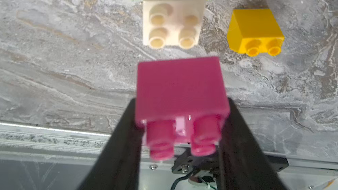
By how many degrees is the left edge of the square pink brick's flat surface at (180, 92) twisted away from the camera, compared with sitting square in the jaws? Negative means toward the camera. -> -2
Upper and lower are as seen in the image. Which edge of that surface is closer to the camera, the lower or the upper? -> lower
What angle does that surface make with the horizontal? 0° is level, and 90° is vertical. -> 84 degrees
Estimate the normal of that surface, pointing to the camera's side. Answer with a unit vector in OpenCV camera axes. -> x=-0.01, y=-0.39, z=-0.92
